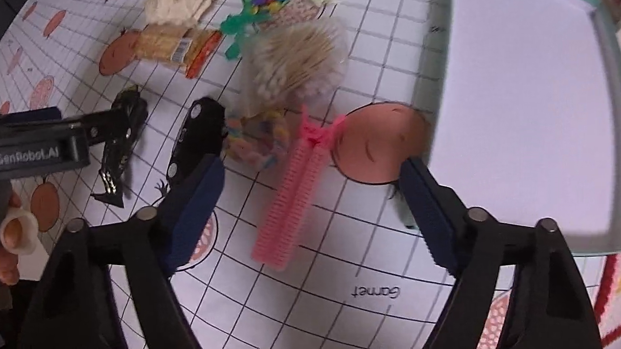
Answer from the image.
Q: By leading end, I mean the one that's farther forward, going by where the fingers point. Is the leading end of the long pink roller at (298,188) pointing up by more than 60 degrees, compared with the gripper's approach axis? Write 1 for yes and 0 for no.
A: 0
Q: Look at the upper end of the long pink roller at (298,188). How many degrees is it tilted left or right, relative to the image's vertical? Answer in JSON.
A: {"direction": "right", "degrees": 21}
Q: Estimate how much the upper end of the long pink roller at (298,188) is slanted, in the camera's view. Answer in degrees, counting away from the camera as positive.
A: 4
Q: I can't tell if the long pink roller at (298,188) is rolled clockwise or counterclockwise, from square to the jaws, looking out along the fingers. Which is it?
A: Clockwise
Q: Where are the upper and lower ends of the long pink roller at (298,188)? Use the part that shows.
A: (328,109) and (266,266)
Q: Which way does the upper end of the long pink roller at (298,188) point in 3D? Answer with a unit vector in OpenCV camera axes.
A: (0.35, -0.93, 0.13)
